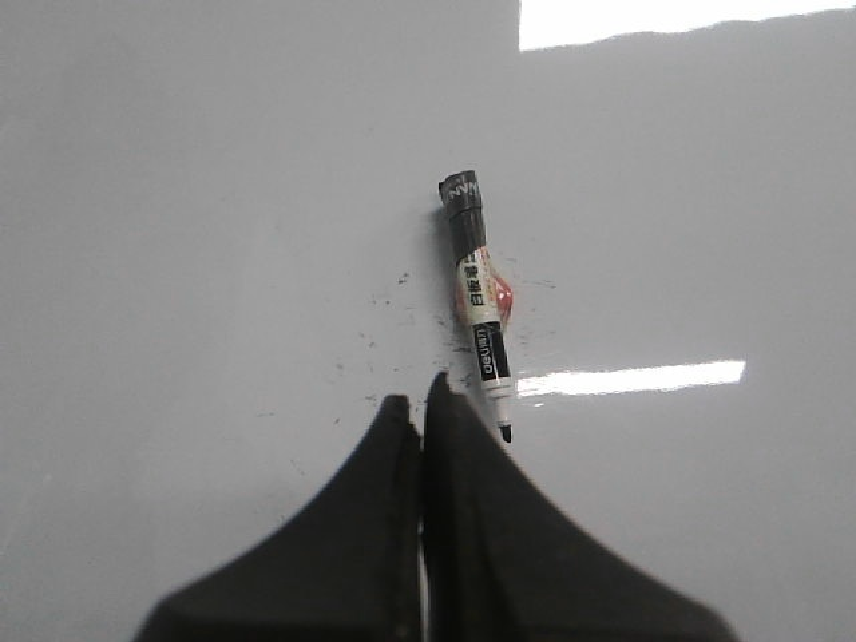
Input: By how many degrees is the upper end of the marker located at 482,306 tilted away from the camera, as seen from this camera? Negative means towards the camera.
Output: 9
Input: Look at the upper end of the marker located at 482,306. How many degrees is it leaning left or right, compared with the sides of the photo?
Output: 11 degrees left
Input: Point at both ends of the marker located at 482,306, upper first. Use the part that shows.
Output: 455,173 and 509,442
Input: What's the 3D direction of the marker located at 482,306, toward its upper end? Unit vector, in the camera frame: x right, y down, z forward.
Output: [-0.18, -0.97, 0.14]
